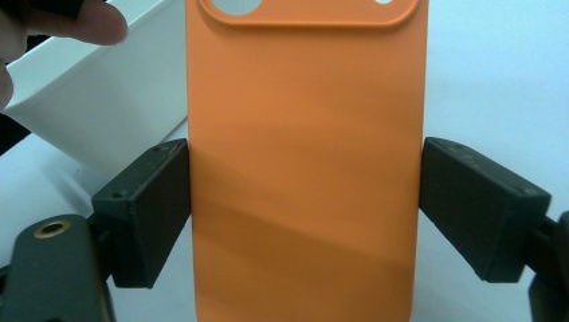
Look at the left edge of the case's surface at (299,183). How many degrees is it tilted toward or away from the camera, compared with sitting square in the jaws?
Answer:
2 deg away from the camera
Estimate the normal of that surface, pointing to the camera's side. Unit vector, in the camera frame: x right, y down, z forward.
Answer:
x=-0.03, y=0.03, z=-1.00
